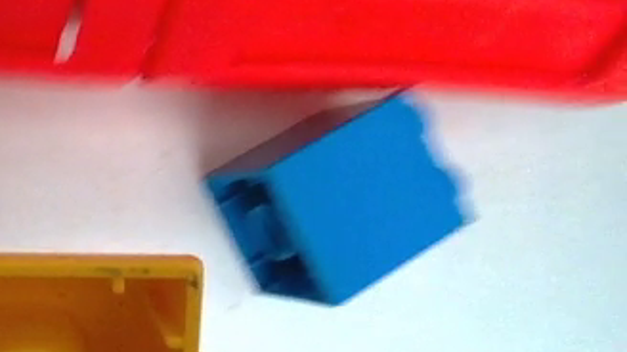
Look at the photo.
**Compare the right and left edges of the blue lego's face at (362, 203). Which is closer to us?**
Left.

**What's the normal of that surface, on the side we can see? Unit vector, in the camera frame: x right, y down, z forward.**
x=0.55, y=-0.07, z=-0.83

